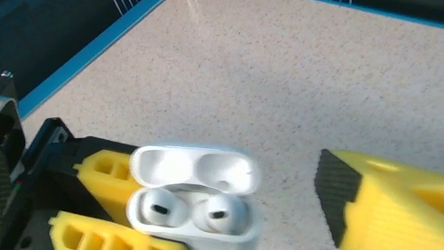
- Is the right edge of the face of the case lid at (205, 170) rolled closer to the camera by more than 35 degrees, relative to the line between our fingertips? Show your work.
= Normal (right, down, forward): x=-0.10, y=0.22, z=-0.97
Line between the fingertips: x=0.99, y=-0.03, z=0.16
Result: no
